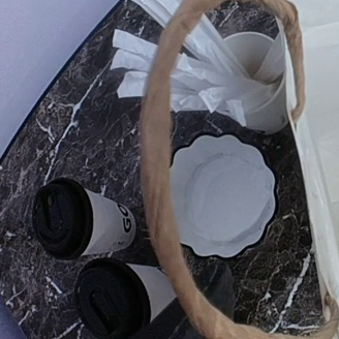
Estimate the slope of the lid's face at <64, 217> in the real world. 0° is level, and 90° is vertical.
2 degrees

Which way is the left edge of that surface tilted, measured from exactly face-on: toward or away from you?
away from me

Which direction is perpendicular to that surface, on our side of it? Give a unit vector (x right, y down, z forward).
(-0.46, -0.16, -0.87)

